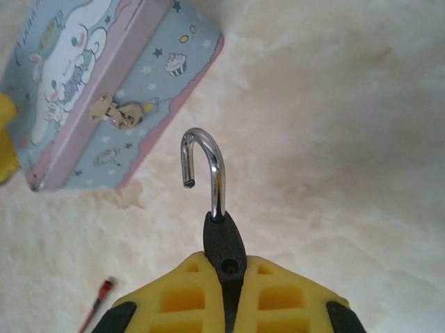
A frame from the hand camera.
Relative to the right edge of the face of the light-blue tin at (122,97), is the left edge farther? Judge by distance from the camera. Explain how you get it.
Normal (right, down, forward): (0.60, 0.70, -0.39)
Result: no
